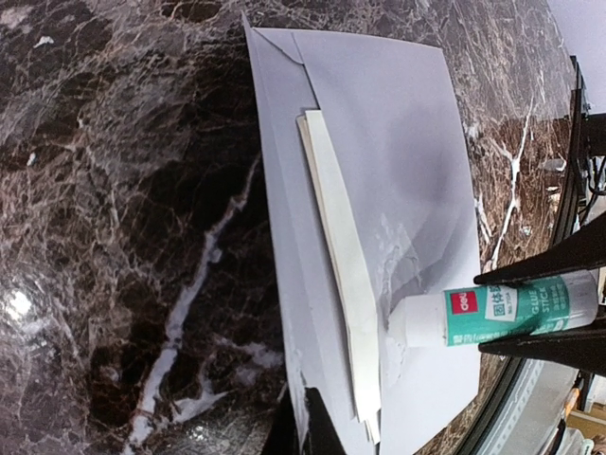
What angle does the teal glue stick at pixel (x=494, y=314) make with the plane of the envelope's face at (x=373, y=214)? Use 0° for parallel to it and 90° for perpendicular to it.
50 deg
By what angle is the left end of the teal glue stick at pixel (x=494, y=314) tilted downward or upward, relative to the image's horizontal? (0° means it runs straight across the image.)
downward by 7 deg
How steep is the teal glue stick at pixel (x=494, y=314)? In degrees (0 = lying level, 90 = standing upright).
50 deg
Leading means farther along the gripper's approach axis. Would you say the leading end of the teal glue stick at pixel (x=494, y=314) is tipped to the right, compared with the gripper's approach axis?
no
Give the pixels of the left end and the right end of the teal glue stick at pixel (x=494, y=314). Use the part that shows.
(x=389, y=324) and (x=598, y=297)
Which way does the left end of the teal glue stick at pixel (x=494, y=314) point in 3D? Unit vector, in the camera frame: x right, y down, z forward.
x=-0.93, y=0.12, z=0.35
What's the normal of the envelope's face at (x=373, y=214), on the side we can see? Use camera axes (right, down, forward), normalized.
x=0.51, y=0.03, z=-0.86
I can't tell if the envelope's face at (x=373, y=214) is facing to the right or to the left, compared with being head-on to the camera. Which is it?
to the right
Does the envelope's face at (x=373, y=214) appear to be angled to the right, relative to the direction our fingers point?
yes
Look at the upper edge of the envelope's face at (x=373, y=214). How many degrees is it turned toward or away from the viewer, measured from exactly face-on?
0 deg
